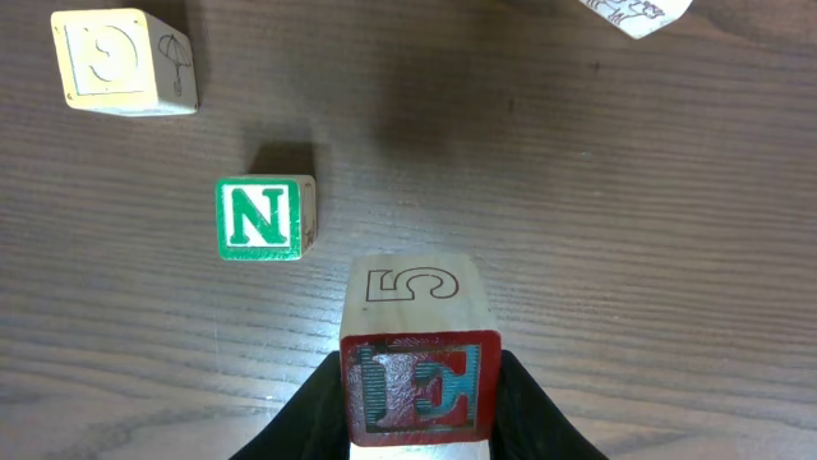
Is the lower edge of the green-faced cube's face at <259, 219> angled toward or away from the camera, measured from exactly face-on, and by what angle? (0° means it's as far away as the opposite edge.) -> Away by 7°
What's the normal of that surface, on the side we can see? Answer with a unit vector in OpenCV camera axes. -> x=0.03, y=0.15, z=-0.99
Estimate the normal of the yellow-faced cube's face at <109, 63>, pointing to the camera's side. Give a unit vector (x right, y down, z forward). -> x=0.04, y=0.18, z=-0.98
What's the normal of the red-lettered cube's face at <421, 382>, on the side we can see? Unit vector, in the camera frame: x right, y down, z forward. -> x=0.03, y=0.36, z=-0.93
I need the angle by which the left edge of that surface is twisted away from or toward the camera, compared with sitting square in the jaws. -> Toward by 2°
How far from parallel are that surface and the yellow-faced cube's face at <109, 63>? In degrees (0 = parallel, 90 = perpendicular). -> 11°
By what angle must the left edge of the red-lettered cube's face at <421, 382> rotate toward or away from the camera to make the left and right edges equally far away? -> Turn it away from the camera by 4°
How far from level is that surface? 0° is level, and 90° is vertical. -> 11°
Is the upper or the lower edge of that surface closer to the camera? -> Upper
